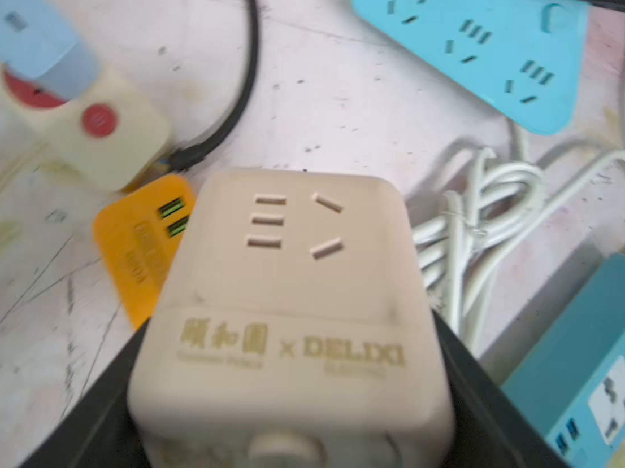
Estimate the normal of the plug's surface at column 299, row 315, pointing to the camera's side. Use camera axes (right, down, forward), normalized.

[0.07, -0.63, -0.77]

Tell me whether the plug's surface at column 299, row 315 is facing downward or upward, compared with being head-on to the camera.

Up

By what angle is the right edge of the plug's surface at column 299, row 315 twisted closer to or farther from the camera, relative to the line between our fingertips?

2 degrees farther

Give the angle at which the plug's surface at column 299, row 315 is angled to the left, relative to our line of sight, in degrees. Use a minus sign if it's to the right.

-3

